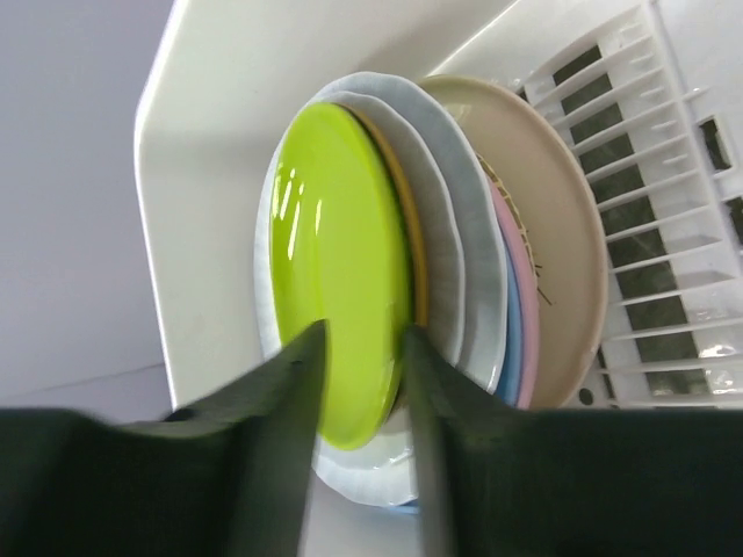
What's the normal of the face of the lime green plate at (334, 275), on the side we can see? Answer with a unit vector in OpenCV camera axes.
[-0.84, 0.07, -0.54]
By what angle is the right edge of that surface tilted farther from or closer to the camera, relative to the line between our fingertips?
closer by 55°
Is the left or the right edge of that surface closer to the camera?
right
